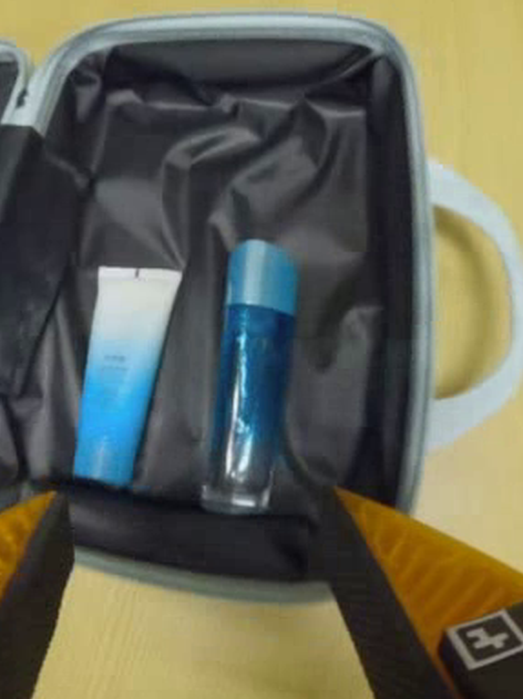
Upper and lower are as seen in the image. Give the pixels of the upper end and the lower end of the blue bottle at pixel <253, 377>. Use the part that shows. <265, 240> and <237, 513>
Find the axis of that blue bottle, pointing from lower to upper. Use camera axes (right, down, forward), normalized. [0.08, -0.99, 0.07]
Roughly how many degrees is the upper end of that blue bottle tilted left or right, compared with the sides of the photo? right by 6°
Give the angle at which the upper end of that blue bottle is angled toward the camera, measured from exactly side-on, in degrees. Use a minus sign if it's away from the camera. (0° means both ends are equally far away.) -1
